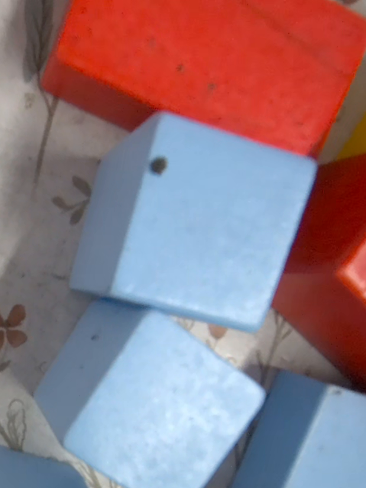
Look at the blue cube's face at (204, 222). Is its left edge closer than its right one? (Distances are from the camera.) Yes.
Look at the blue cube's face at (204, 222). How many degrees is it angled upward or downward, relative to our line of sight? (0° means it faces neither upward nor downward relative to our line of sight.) 3° upward.
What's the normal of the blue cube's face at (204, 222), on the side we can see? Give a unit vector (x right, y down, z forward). (0.47, -0.01, -0.88)
